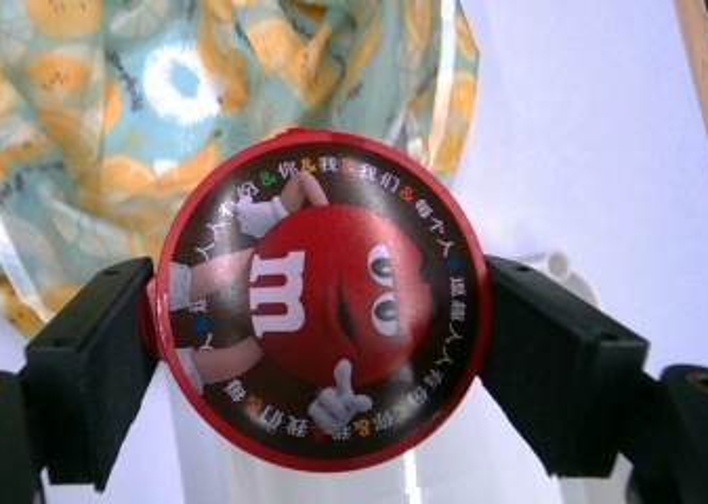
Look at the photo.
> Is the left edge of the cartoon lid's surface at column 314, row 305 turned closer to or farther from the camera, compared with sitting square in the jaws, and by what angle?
closer by 1 deg
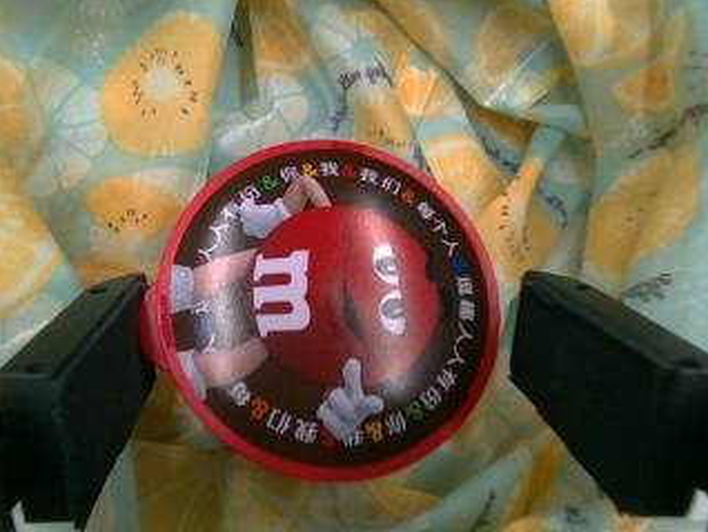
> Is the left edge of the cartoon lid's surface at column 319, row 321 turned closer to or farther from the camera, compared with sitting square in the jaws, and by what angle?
closer by 3 deg
